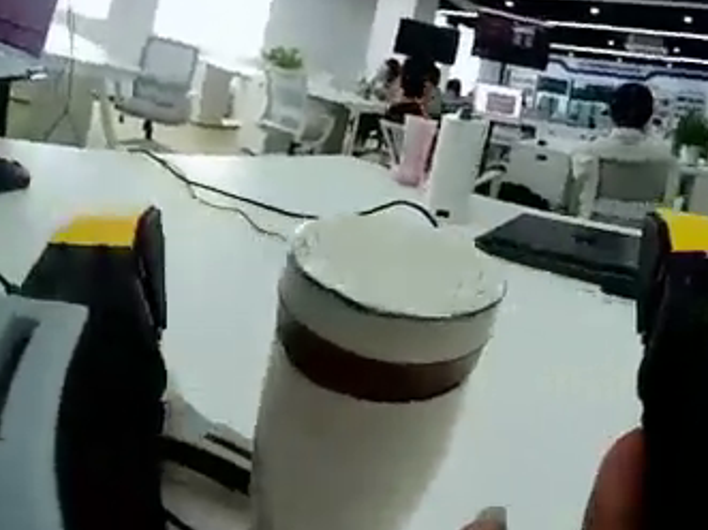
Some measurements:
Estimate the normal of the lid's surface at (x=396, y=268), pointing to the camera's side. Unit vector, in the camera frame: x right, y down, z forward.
(0.19, -0.84, -0.50)

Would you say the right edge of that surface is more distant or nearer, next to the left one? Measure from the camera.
More distant

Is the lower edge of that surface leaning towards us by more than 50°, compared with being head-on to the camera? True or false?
True

